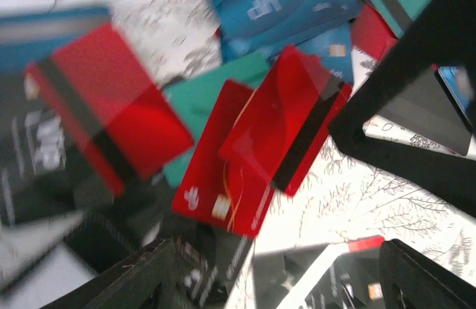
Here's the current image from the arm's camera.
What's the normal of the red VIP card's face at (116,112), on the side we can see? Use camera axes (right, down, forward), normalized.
x=0.04, y=-0.13, z=-0.99

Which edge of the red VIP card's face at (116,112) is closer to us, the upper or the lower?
lower

